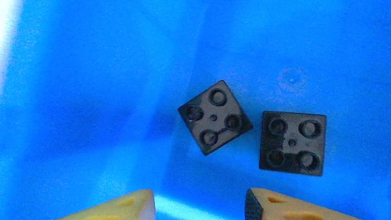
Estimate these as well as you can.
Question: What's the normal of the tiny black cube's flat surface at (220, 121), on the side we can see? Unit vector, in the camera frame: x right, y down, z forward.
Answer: x=-0.17, y=0.01, z=-0.99

